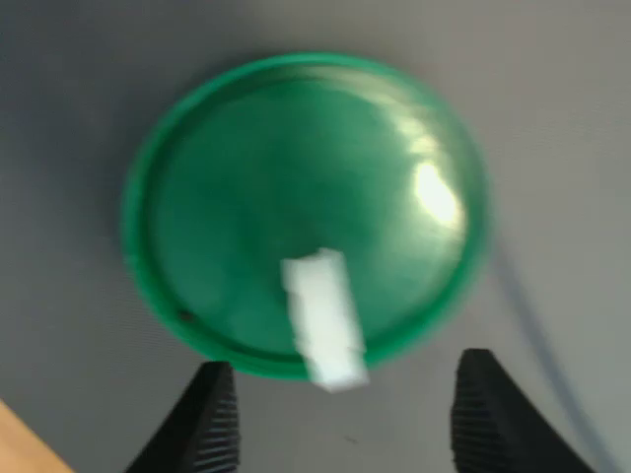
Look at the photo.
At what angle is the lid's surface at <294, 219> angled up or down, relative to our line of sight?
22° down
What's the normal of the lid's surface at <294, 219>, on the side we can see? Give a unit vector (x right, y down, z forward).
x=0.02, y=0.40, z=-0.92
